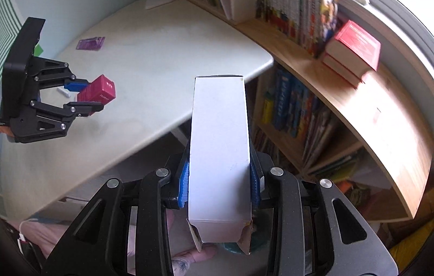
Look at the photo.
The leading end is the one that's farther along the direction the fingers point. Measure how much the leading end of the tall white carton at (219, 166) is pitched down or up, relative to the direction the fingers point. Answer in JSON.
{"direction": "up", "degrees": 45}

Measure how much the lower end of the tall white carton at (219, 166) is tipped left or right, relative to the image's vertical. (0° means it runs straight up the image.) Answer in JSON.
{"direction": "right", "degrees": 1}

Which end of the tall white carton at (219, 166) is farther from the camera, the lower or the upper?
upper

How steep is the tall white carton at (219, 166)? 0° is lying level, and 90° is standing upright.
2°

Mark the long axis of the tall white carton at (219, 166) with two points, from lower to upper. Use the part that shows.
(220, 255) and (217, 75)

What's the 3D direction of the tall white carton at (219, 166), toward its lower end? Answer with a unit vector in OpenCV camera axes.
[0.01, 0.95, -0.30]

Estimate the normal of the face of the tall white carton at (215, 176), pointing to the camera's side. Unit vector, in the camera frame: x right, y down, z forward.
[-0.03, -0.36, -0.93]

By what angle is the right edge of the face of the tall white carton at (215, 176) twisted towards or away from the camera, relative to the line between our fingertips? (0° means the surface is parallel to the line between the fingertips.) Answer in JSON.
{"direction": "towards", "degrees": 1}

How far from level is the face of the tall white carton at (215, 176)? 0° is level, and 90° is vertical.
4°

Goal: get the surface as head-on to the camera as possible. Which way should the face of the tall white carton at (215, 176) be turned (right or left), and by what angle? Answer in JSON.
{"turn": "right", "degrees": 2}

